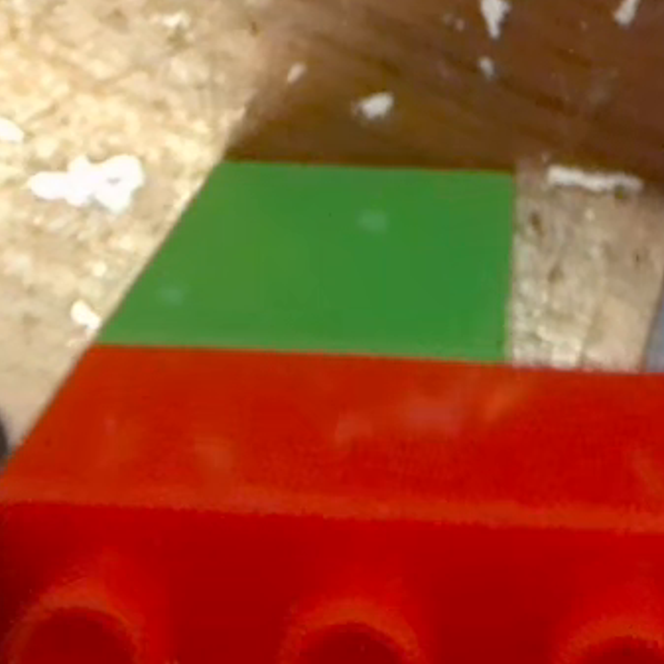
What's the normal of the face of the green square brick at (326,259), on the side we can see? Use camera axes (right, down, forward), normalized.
(0.06, -0.90, -0.43)
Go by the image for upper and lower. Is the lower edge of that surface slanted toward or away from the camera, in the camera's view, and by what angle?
67° toward
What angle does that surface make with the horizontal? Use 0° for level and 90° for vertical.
85°
